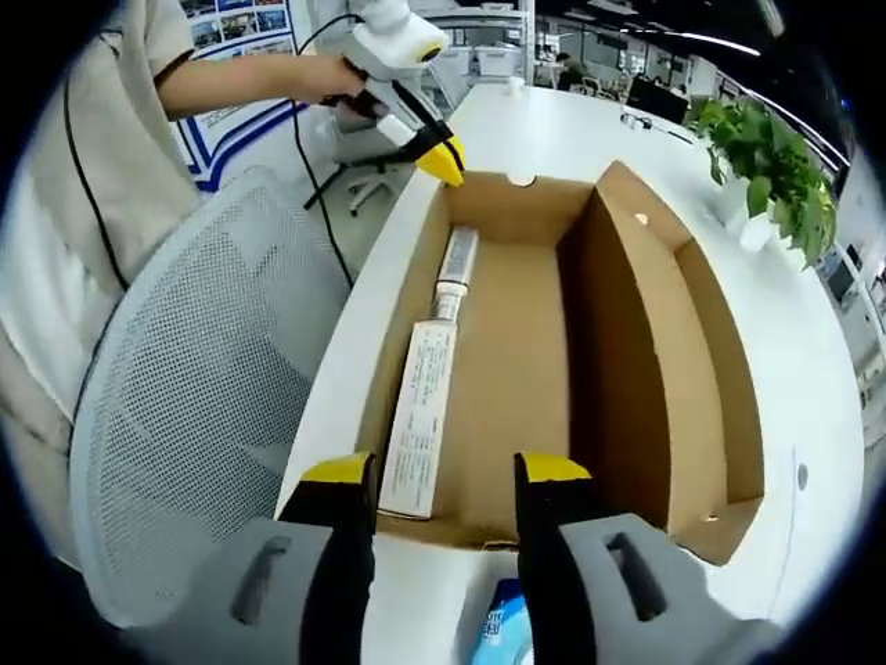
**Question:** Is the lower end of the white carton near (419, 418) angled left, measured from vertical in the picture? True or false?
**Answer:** true

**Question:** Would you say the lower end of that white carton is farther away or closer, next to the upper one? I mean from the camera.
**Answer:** closer

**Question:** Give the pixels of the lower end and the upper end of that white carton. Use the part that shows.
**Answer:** (403, 517) and (436, 319)

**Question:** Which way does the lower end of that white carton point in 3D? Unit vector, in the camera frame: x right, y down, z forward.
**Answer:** (-0.13, 0.84, -0.53)

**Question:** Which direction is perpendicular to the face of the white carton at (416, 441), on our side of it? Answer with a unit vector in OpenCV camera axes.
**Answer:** (-0.08, -0.55, -0.83)

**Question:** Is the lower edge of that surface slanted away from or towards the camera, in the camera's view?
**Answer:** towards

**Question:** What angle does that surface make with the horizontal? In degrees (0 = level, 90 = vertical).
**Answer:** 0 deg

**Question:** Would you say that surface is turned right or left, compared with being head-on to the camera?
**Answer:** left

